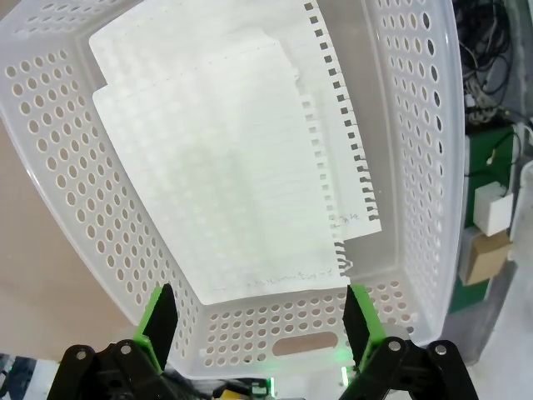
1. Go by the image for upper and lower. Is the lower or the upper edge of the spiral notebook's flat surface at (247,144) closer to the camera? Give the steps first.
Normal (right, down, forward): [-0.02, 0.52, -0.86]
Result: upper
